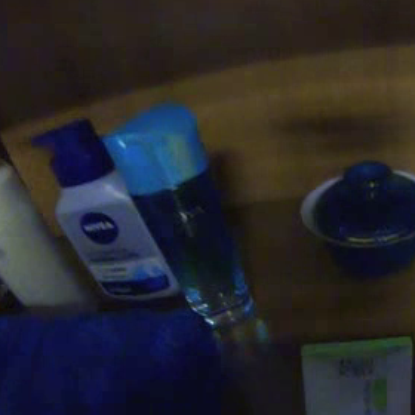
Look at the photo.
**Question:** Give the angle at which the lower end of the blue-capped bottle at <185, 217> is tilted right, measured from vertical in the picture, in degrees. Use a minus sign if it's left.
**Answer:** 22

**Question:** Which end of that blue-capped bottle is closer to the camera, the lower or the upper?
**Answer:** Upper

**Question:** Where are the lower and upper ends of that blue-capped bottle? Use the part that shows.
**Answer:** <232, 322> and <145, 110>

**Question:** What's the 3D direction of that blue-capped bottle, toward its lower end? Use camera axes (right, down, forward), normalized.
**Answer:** [0.28, 0.83, 0.49]

